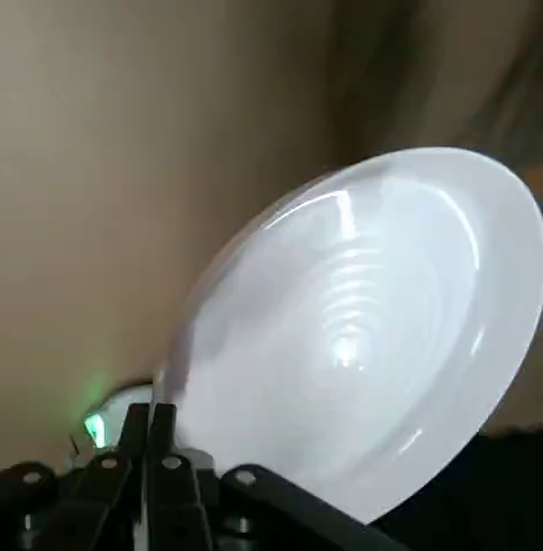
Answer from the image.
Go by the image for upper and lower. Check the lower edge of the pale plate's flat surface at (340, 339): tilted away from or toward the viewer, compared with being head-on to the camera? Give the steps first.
Normal (right, down, forward): x=0.45, y=0.34, z=-0.83
Result: away
